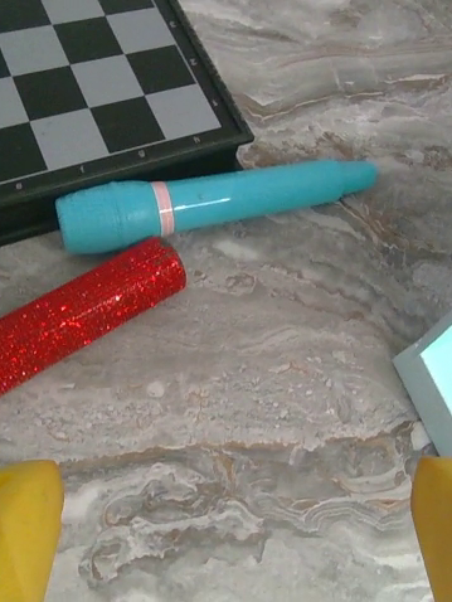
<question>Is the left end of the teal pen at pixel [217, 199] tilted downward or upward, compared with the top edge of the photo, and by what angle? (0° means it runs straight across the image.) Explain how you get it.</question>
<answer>Ends: left [59, 227]; right [377, 172]
Result: 10° downward.</answer>
